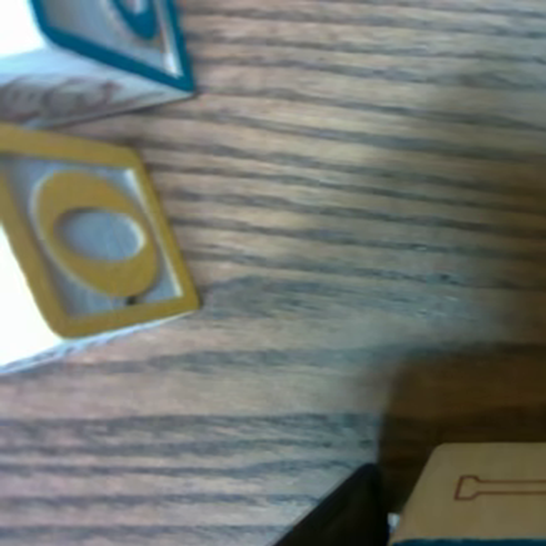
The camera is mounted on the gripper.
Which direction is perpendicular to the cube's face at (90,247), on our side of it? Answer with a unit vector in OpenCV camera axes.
[0.82, -0.31, -0.49]

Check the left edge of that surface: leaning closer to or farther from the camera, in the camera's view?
Closer to the camera

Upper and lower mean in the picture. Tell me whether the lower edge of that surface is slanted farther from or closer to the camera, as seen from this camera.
Closer to the camera

